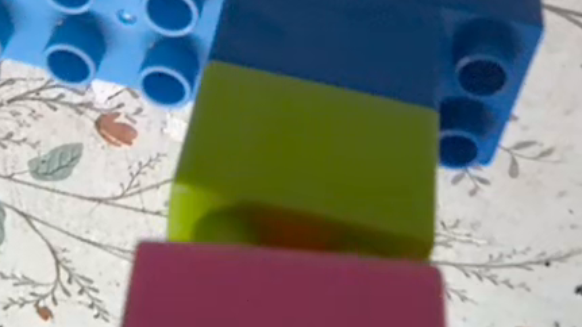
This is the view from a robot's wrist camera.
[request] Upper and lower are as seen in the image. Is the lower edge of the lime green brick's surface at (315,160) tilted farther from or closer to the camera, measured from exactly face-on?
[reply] Closer to the camera.
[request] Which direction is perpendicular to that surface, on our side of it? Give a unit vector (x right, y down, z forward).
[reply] (0.15, -0.57, -0.81)
